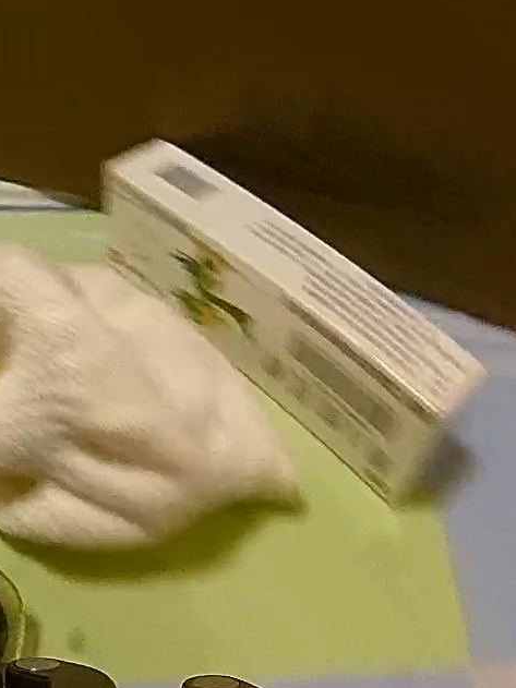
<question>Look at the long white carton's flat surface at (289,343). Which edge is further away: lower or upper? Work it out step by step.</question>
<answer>Normal (right, down, forward): (-0.64, 0.42, -0.65)
Result: lower</answer>
